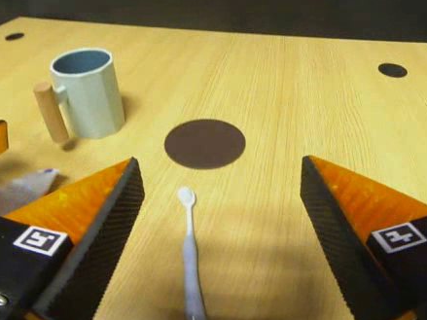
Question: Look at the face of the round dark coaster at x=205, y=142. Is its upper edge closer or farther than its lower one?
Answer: farther

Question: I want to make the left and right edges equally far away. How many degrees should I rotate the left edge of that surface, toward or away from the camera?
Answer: turn it 4 degrees toward the camera

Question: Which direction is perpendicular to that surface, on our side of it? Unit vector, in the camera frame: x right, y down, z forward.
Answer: [-0.04, -0.64, -0.76]

